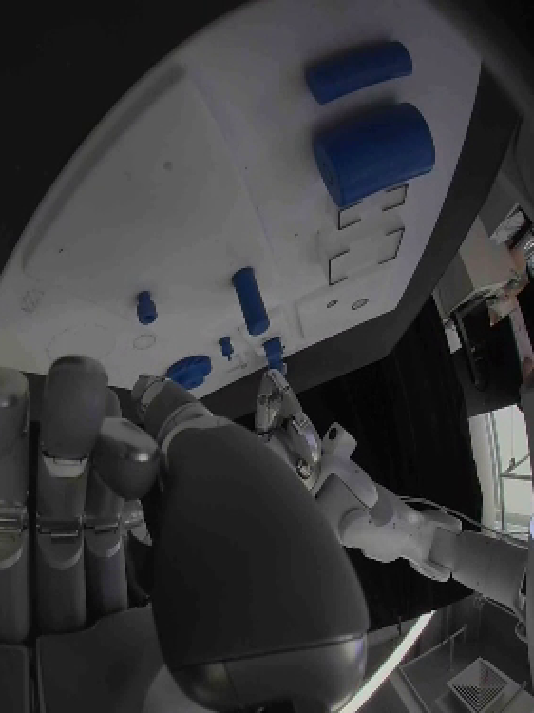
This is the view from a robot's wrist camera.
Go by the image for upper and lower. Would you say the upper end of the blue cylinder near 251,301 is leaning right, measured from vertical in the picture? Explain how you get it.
Ends: upper 240,269; lower 261,333
Result: Nope.
